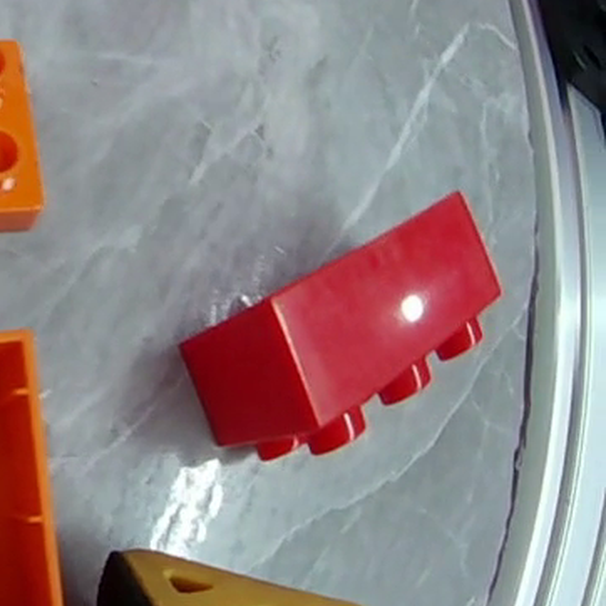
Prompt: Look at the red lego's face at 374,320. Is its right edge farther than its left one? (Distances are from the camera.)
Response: Yes.

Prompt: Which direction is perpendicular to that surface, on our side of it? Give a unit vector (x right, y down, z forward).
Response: (0.52, -0.24, -0.82)

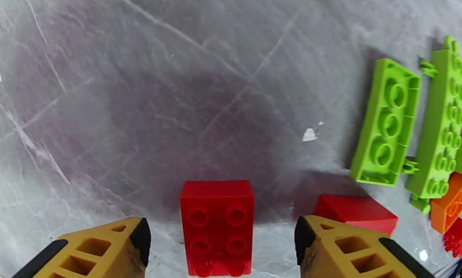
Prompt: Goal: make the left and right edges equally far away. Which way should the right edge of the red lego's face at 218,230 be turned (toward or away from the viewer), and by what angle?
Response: 0°.

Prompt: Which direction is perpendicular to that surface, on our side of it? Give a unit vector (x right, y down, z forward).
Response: (0.05, 0.21, -0.98)

